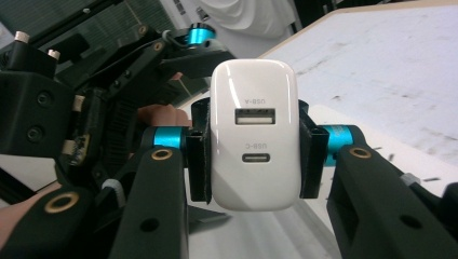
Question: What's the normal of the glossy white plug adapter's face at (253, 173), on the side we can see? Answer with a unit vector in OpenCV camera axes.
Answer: [-0.06, -0.02, -1.00]

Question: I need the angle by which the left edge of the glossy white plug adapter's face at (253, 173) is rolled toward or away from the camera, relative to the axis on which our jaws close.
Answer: 4° away

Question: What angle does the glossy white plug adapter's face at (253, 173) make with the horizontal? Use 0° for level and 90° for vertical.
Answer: 59°

